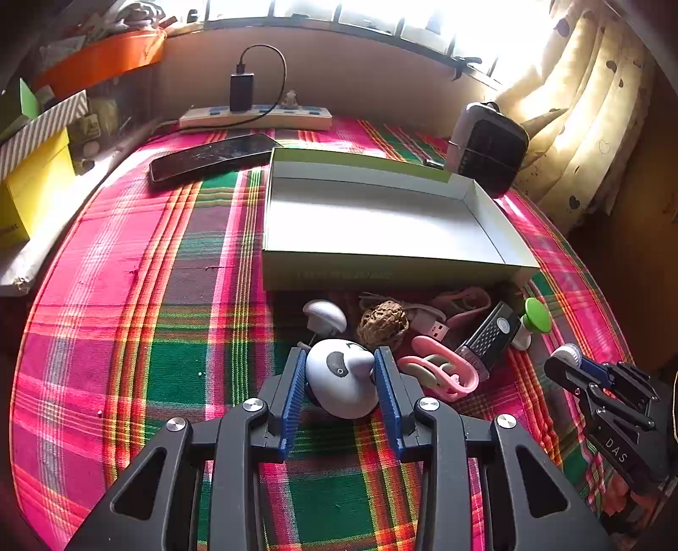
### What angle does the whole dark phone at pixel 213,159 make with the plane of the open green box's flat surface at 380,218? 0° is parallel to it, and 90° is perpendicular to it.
1°

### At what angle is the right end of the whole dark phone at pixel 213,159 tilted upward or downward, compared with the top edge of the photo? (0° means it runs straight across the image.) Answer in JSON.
{"direction": "up", "degrees": 14}

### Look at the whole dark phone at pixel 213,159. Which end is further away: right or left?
right

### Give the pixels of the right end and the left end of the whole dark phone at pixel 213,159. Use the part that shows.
280,146 and 147,179

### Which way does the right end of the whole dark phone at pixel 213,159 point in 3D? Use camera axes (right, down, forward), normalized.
(0.77, -0.35, 0.52)

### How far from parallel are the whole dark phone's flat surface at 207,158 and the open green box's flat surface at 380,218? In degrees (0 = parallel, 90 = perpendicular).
2°

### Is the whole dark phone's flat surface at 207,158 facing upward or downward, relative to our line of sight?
up

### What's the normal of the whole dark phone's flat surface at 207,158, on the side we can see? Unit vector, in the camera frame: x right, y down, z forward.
(0.18, -0.65, -0.74)

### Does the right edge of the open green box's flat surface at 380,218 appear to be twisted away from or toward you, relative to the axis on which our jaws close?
away

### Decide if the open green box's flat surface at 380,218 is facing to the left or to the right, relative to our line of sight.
right

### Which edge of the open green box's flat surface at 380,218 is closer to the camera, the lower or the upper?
lower

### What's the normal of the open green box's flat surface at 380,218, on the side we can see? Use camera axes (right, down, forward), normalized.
(0.20, -0.62, -0.76)

